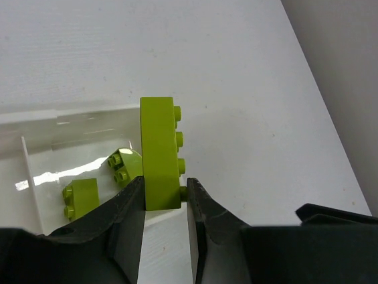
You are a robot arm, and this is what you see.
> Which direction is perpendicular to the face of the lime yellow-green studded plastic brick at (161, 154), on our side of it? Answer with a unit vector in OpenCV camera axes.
x=0.12, y=-0.20, z=-0.97
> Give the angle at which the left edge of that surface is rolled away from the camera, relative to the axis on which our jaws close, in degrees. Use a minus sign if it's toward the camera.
-5
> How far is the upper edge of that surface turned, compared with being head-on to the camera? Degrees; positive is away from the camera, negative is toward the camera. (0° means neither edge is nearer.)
9
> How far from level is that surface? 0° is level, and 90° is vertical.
25 degrees
